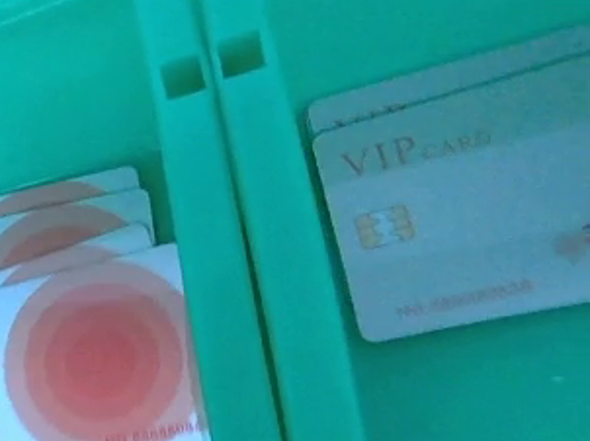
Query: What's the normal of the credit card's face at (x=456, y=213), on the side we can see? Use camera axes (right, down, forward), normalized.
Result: (0.02, -0.31, -0.95)
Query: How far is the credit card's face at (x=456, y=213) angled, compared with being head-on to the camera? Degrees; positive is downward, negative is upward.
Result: -19
